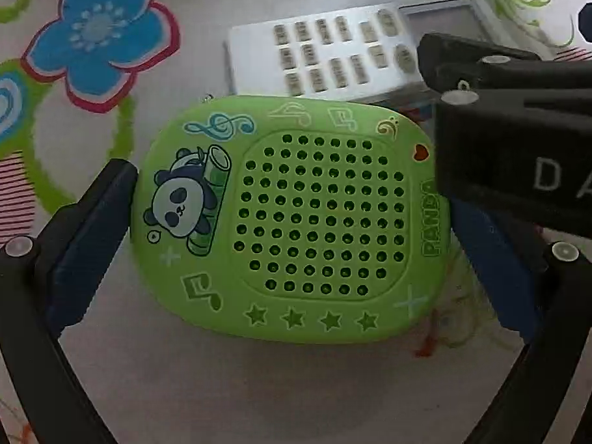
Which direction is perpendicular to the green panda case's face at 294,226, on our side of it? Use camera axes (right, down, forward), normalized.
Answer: (0.05, 0.00, -1.00)
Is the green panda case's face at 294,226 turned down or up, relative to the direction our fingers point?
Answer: Up.
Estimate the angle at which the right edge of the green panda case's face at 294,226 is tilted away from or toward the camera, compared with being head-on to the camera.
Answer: Away by 3°.
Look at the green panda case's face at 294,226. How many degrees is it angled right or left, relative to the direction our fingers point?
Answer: Right by 1°.
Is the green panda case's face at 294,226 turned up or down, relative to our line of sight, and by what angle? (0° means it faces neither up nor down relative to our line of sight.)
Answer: 0°.
